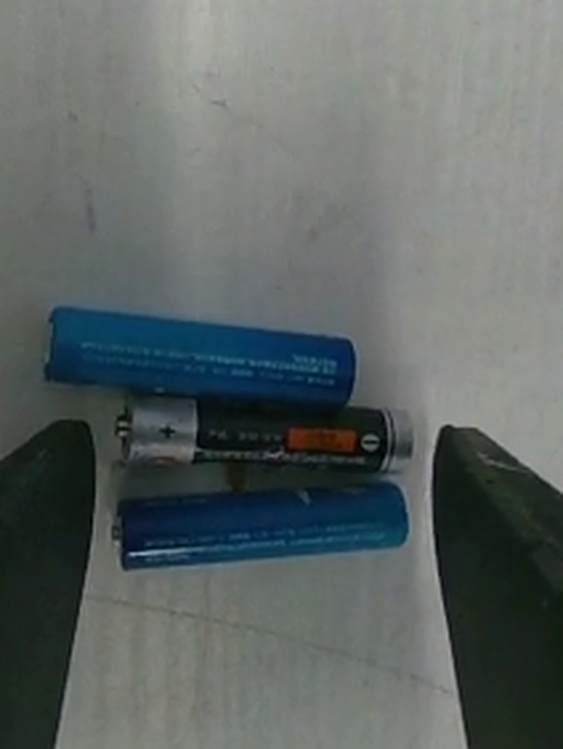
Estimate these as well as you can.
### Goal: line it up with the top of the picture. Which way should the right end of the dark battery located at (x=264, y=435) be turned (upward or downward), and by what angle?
Turn it up by 3°

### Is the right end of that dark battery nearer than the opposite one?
No

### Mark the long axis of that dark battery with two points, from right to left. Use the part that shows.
(x=413, y=444) and (x=115, y=426)

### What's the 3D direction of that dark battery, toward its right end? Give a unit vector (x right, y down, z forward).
[0.96, 0.07, 0.28]

